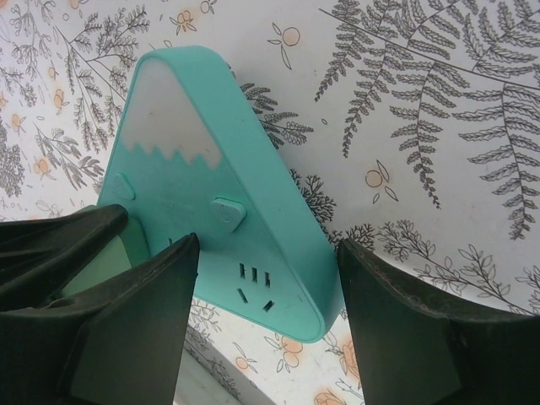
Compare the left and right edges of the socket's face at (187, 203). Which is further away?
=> left
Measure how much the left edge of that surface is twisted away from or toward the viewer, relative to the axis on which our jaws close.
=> away by 29 degrees
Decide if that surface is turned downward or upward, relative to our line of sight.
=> down
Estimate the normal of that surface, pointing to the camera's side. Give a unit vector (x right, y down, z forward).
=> (-0.50, 0.36, -0.79)
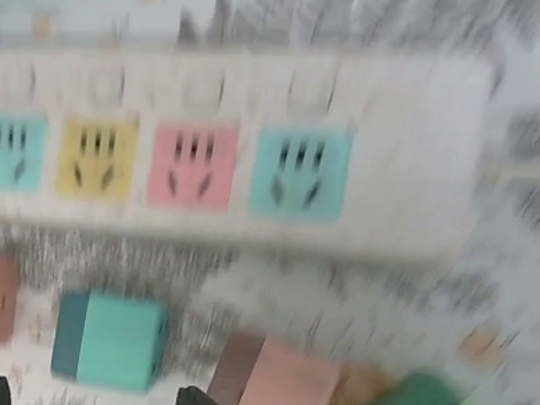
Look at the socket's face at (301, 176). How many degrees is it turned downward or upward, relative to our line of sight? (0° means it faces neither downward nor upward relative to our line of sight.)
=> up by 14 degrees
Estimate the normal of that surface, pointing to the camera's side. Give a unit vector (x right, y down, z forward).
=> (-0.01, -0.20, -0.98)
